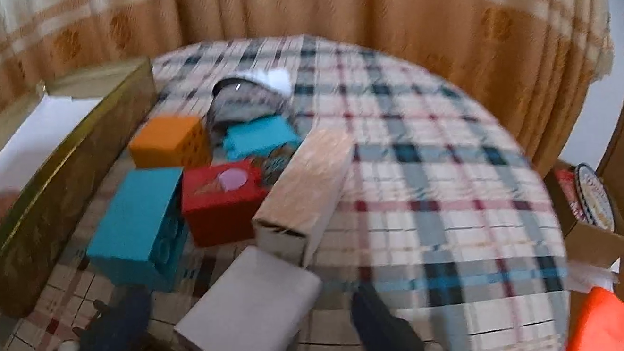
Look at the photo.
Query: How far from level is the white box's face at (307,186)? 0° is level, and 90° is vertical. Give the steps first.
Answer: Normal (right, down, forward): [0.03, -0.76, -0.65]
Up: [-0.04, -0.76, -0.64]
Result: 4°.
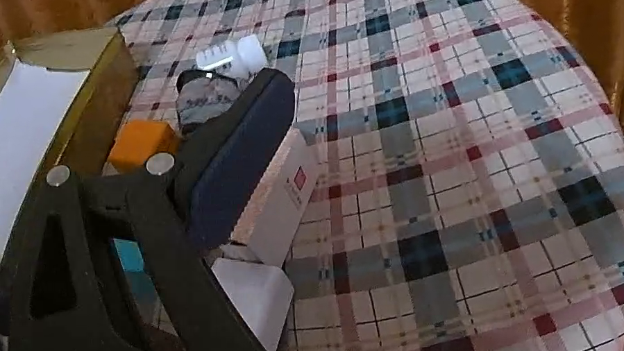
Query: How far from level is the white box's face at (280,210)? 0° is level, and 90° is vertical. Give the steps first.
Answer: Normal (right, down, forward): [0.88, 0.08, -0.46]
Up: [-0.37, -0.60, -0.71]
Result: 87°.
